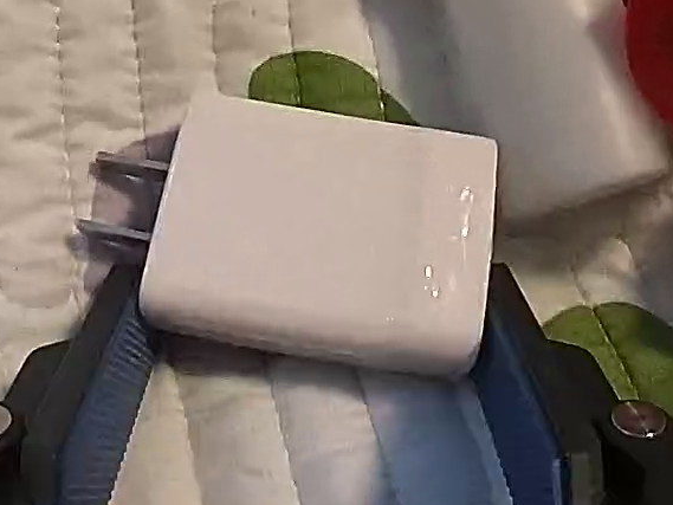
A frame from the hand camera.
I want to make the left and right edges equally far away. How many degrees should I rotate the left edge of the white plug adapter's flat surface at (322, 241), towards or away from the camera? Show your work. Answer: Normal (right, down, forward): x=0.07, y=-0.24, z=-0.97
Result: Turn it 3° away from the camera.
